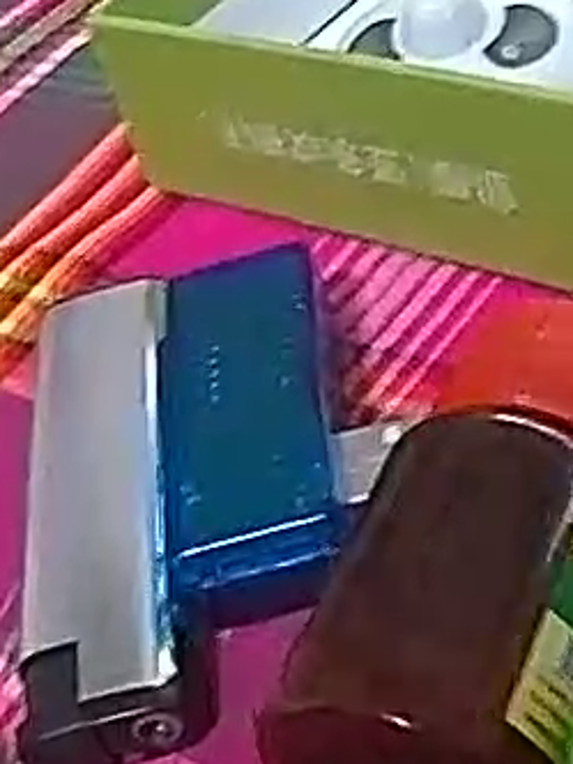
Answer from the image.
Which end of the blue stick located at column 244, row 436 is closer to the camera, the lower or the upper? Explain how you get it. Ends: upper column 238, row 245; lower column 257, row 627
Axis, lower to upper (right, down, forward): [-0.06, -0.74, 0.67]
Result: lower
